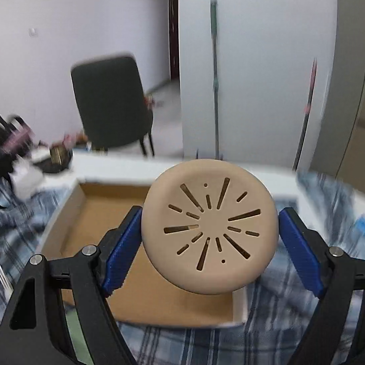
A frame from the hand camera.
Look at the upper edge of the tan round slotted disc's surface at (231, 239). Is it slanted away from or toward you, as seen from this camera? Away
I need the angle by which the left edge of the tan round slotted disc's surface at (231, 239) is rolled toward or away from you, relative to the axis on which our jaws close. Toward by 6°
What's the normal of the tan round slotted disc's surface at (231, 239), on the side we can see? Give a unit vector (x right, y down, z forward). (0.00, -0.50, -0.86)
